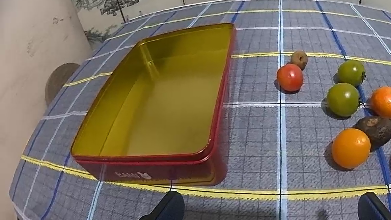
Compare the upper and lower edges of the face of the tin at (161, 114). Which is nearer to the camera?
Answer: The lower edge.
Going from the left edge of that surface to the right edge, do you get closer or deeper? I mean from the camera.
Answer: Closer.
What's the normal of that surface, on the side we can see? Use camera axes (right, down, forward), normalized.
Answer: (-0.28, -0.68, -0.67)
